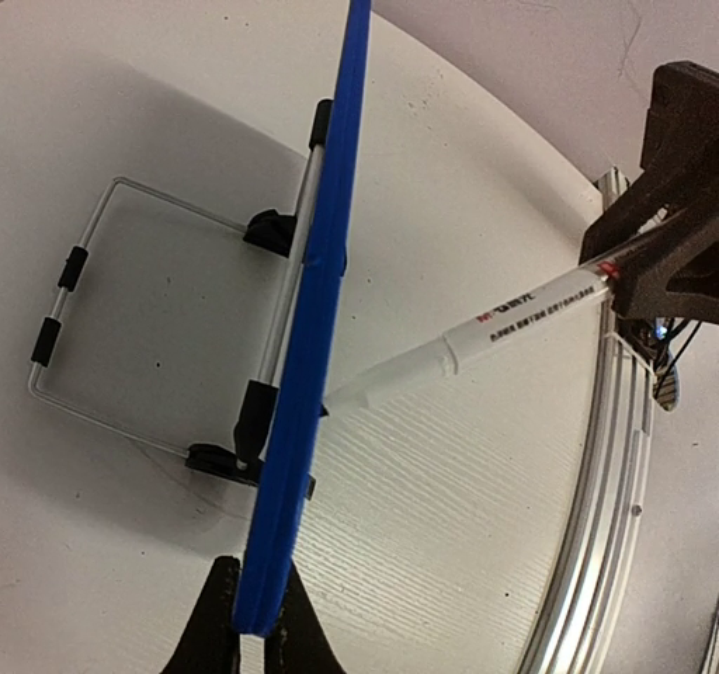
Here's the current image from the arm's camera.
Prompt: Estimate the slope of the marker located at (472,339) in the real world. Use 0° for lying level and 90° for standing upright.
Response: 27°

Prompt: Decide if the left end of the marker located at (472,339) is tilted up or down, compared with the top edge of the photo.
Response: Down

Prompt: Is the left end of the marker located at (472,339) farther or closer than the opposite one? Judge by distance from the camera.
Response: Closer

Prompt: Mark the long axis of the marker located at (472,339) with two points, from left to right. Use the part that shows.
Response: (325,406) and (616,266)

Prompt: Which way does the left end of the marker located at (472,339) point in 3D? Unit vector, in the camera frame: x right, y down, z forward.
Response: (-0.91, 0.39, -0.13)

